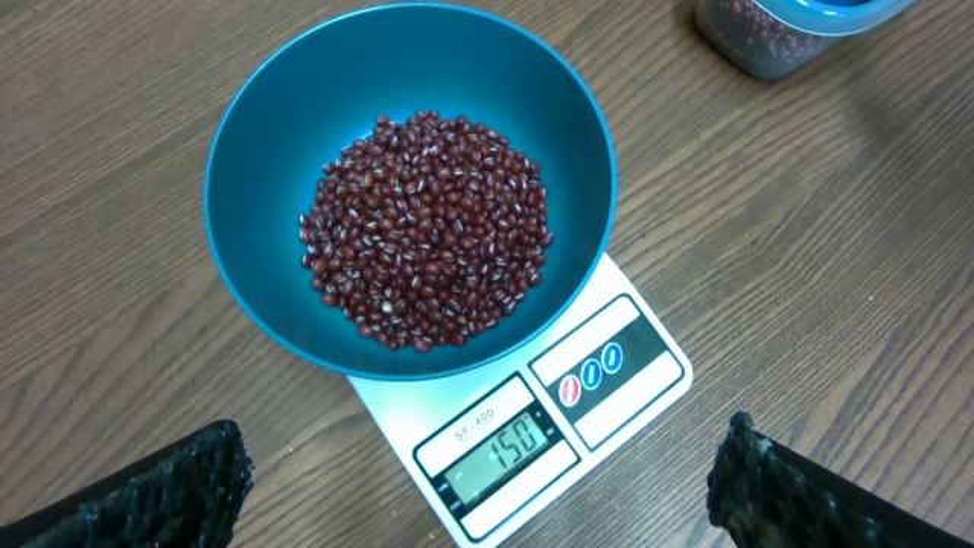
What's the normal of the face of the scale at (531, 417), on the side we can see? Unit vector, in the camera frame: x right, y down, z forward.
x=0.07, y=-0.18, z=-0.98
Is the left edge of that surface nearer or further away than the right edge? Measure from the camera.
Nearer
